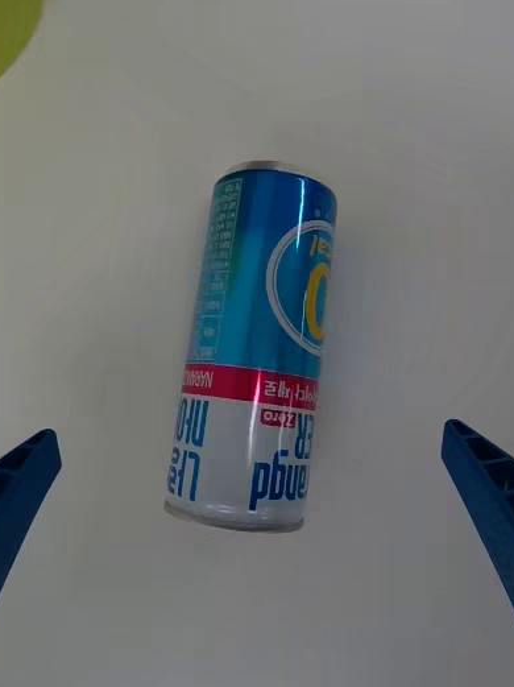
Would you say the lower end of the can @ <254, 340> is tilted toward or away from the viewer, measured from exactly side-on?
Toward the viewer.
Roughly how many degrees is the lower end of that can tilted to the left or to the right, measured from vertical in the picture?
To the left by 5 degrees.
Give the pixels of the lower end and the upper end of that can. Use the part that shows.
<238, 529> and <268, 161>
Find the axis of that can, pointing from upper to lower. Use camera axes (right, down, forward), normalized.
[-0.08, 0.99, -0.13]
